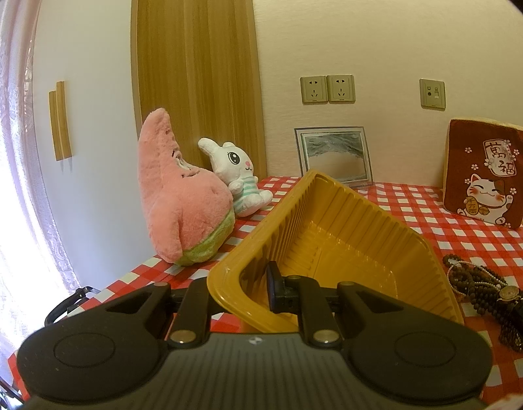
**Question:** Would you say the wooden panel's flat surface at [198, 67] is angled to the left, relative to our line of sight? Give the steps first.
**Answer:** Normal (right, down, forward): [0.91, 0.08, -0.41]
Result: No.

